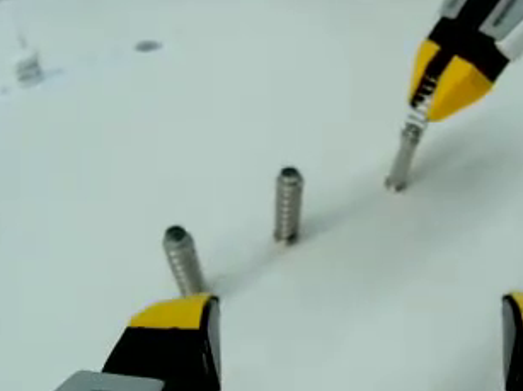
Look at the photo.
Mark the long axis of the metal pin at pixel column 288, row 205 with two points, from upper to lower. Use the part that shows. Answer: column 291, row 167 and column 285, row 243
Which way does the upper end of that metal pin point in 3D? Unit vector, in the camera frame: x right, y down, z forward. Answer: [0.01, -0.69, -0.72]
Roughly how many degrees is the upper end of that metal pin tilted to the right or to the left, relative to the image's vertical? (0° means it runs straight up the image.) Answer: 4° to the right.
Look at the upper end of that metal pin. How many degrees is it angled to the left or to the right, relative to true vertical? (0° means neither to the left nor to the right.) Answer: 0°.
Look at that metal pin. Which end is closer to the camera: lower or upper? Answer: The upper end.
